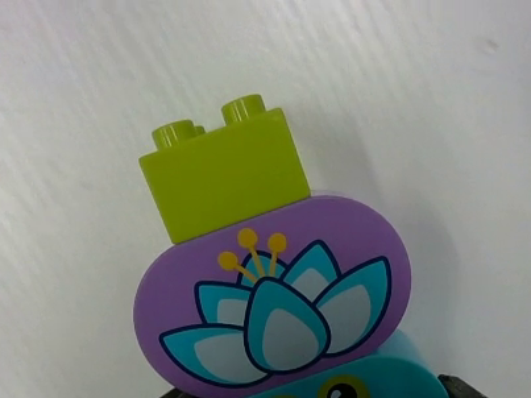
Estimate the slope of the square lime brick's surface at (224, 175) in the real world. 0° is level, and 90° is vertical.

5°

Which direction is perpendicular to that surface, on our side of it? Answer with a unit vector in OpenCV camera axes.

x=0.00, y=-0.02, z=-1.00

